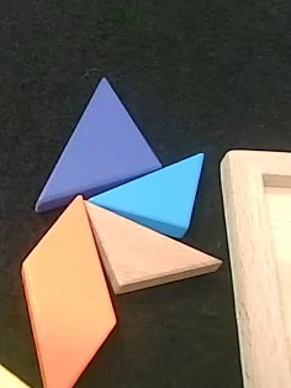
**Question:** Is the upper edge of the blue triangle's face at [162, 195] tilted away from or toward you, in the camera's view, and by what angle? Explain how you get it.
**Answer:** Normal (right, down, forward): (0.22, -0.56, -0.80)
Result: 35 degrees away.

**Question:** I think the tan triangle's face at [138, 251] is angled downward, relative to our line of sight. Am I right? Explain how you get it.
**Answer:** Normal (right, down, forward): (0.26, -0.53, -0.80)
Result: No.

